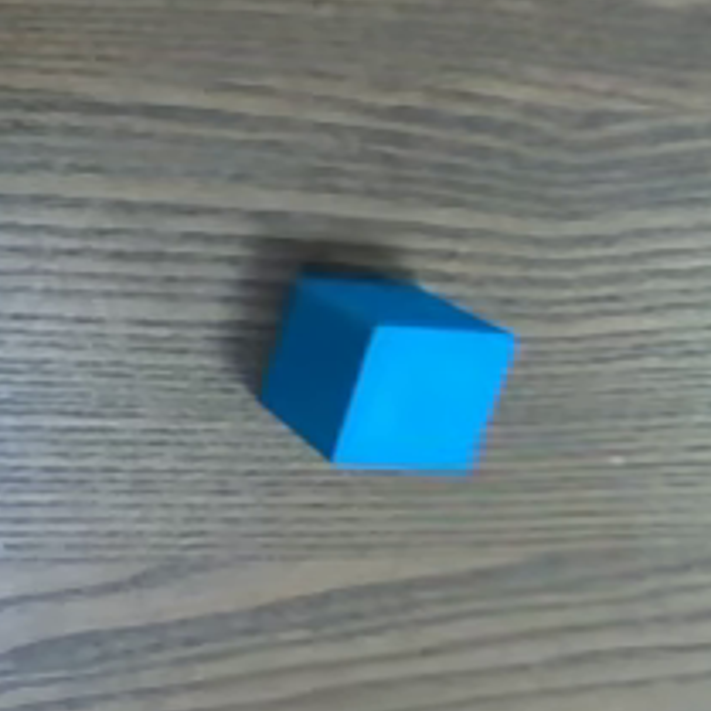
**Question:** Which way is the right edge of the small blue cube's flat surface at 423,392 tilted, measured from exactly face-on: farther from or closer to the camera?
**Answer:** farther from the camera

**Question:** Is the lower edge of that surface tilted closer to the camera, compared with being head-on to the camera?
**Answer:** no

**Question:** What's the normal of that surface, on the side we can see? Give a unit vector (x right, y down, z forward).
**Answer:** (0.49, 0.35, -0.80)

